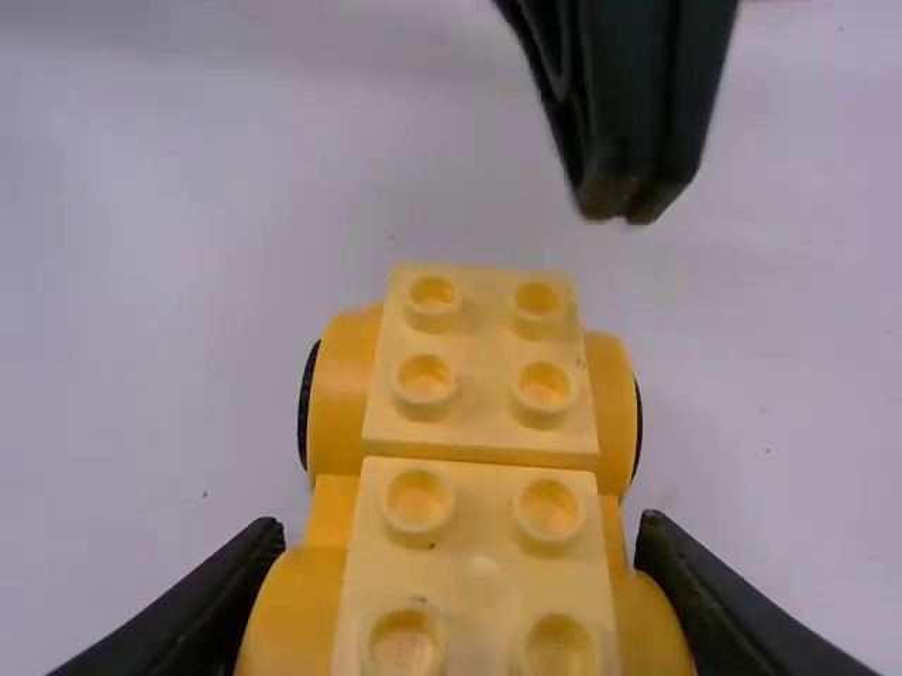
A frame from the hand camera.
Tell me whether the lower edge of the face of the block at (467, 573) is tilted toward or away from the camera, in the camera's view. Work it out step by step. Normal (right, down, forward): [0.04, -0.63, -0.77]
Result: toward the camera
